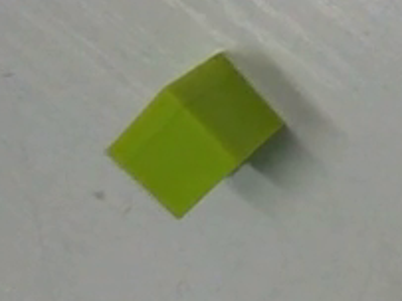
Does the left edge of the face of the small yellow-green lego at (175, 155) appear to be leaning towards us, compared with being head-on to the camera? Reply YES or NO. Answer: NO
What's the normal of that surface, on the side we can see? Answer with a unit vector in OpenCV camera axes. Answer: [-0.45, 0.36, -0.81]
